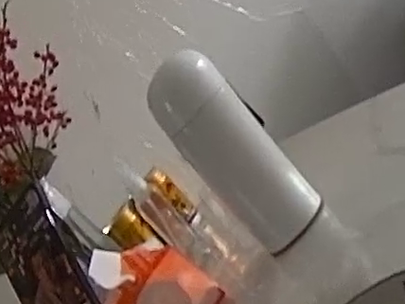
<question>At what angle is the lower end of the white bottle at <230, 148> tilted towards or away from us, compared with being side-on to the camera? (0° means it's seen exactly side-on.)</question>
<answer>7° away</answer>
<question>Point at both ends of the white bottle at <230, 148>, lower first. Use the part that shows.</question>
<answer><305, 229> and <161, 64></answer>
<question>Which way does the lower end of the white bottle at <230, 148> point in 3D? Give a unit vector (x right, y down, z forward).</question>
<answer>[0.71, 0.70, 0.09]</answer>
